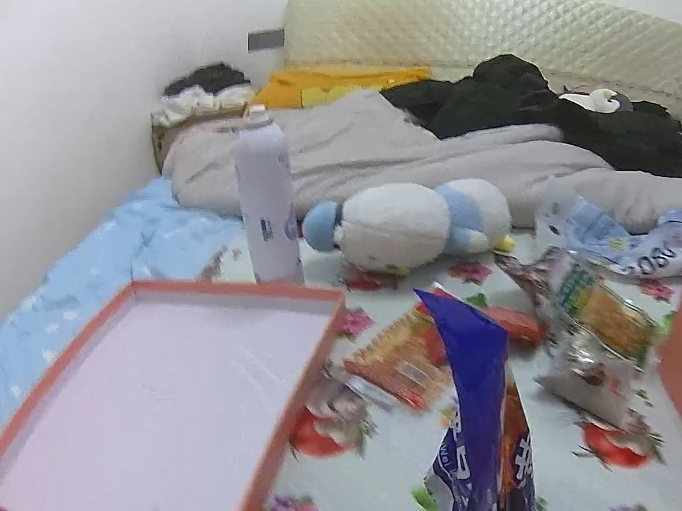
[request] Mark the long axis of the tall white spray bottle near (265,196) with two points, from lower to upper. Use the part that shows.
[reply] (280,288) and (256,105)
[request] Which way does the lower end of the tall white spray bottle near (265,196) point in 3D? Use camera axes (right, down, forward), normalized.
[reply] x=0.11, y=0.90, z=0.43
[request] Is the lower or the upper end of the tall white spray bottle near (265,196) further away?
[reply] the lower end
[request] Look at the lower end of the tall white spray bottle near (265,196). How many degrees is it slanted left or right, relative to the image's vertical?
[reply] right by 8 degrees
